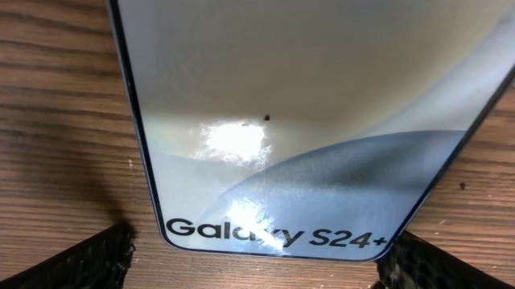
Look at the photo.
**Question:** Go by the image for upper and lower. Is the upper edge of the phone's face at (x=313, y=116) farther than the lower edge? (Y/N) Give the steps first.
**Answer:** Normal (right, down, forward): [-0.02, 0.57, -0.82]
Result: N

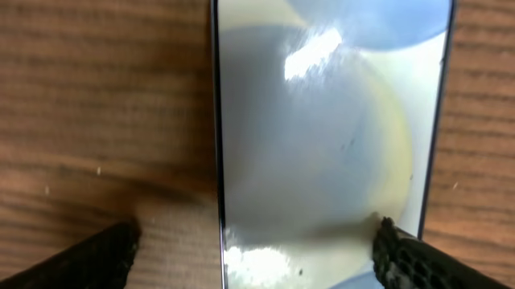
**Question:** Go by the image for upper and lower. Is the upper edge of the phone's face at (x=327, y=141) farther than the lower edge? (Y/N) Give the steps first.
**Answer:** Normal (right, down, forward): [0.05, 0.23, -0.97]
Result: N

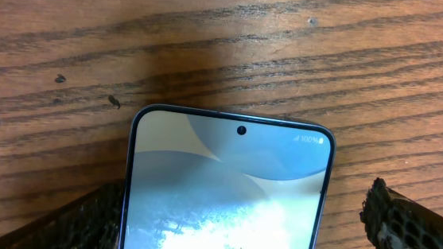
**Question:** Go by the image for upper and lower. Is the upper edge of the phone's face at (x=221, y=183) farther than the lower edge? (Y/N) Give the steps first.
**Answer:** Normal (right, down, forward): [0.07, 0.21, -0.97]
Result: N

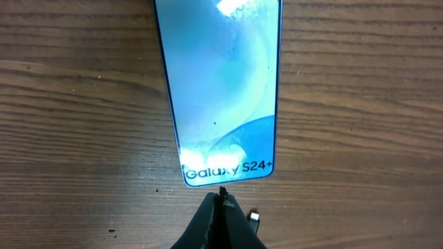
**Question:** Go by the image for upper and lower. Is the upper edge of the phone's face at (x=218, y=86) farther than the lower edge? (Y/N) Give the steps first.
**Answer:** Normal (right, down, forward): [0.13, 0.43, -0.89]
Result: N

